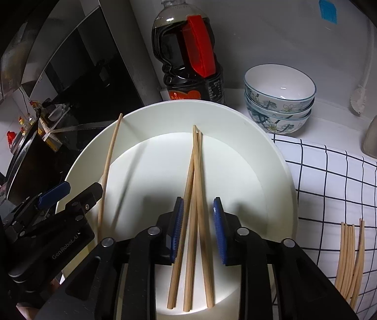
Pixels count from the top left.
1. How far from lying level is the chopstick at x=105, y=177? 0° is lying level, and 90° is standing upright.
13°
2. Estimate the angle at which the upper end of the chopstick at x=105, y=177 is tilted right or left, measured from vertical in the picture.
9° right
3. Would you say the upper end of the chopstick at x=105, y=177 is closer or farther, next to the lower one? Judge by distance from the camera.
farther
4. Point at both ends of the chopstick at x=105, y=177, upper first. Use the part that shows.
x=121, y=113 and x=100, y=242
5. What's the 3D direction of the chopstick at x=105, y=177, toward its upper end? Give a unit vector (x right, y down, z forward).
(0.02, -0.92, 0.39)
